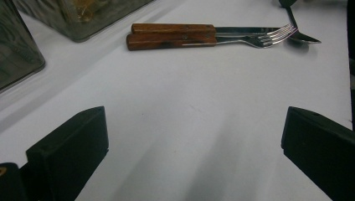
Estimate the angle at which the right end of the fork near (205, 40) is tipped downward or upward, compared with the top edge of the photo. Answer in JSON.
{"direction": "up", "degrees": 1}
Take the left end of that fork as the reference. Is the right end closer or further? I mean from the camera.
Further
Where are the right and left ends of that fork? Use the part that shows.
(295, 39) and (126, 41)
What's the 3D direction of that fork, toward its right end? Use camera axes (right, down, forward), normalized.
(0.95, -0.11, 0.29)
